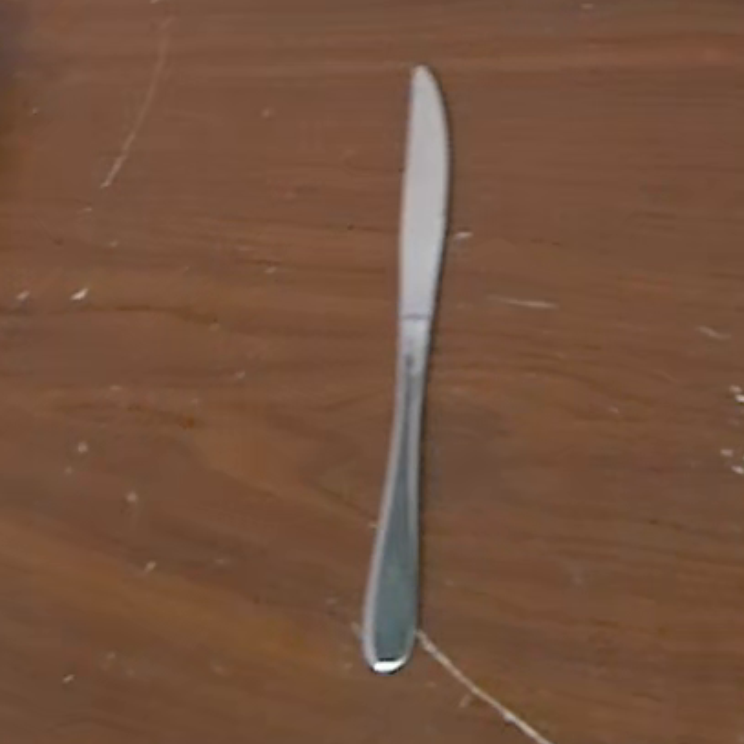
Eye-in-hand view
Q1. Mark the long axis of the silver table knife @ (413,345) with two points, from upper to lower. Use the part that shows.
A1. (434,67) and (388,672)

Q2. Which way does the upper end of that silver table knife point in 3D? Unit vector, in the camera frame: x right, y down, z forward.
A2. x=0.09, y=-0.96, z=0.28

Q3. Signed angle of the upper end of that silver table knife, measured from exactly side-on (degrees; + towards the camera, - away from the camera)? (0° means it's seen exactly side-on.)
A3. -18

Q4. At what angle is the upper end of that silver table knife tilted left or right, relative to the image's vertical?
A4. 4° right

